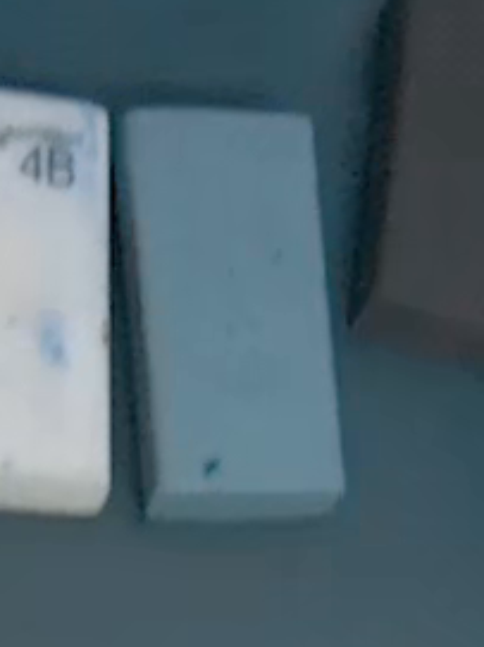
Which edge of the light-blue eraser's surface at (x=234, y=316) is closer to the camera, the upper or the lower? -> lower
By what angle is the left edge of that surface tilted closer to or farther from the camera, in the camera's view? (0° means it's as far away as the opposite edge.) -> closer by 17 degrees
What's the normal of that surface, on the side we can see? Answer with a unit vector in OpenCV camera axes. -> x=0.26, y=-0.45, z=-0.86
